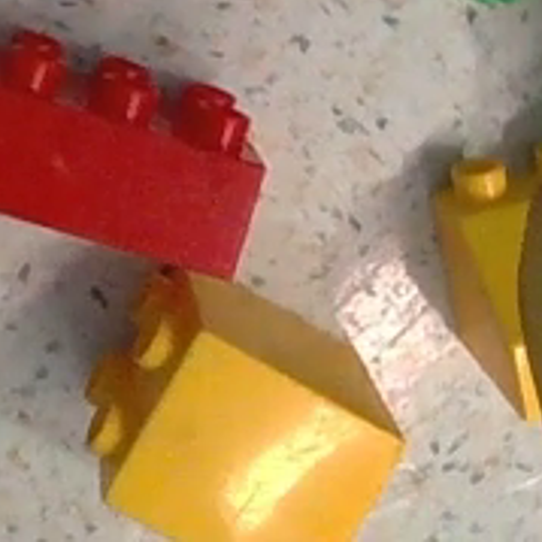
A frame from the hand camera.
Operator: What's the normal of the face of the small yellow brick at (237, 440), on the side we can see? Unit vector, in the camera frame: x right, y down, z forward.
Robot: [0.17, 0.36, -0.92]
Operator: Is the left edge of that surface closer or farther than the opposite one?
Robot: Closer.
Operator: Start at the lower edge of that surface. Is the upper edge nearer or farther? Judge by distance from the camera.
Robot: Nearer.
